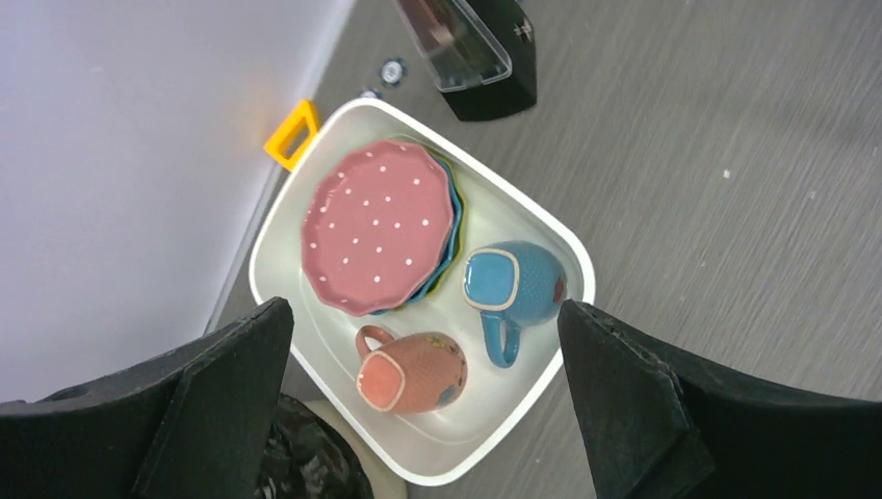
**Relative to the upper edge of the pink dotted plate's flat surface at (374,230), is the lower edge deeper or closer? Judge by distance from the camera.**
Closer.

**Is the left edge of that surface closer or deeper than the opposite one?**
Deeper.

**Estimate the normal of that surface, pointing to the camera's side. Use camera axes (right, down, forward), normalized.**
x=-0.45, y=-0.25, z=-0.86

